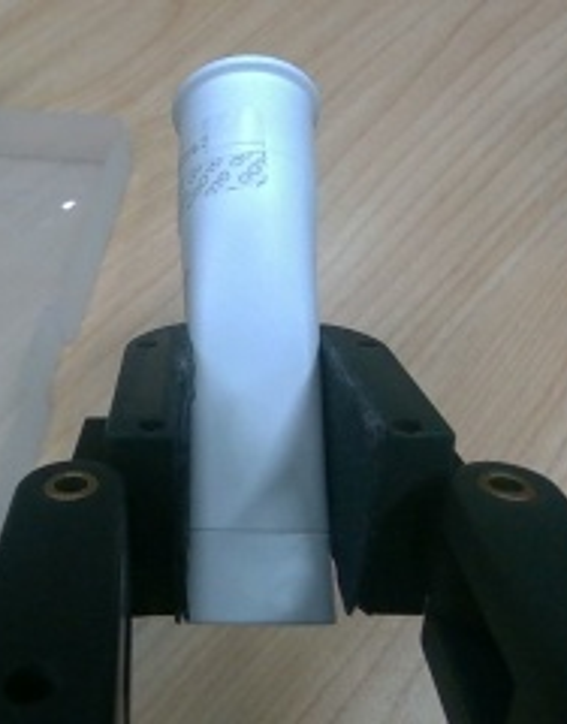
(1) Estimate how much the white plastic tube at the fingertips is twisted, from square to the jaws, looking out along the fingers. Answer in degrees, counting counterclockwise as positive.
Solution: -2
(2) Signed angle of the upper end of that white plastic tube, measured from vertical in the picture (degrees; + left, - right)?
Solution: 0
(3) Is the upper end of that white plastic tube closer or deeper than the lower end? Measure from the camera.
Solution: deeper
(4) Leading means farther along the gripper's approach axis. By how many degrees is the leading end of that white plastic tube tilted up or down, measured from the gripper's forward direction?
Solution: up by 58°
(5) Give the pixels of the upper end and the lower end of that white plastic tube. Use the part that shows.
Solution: 255,57 and 255,624
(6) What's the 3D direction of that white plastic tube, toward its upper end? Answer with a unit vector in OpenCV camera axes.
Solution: x=-0.01, y=-0.97, z=0.26
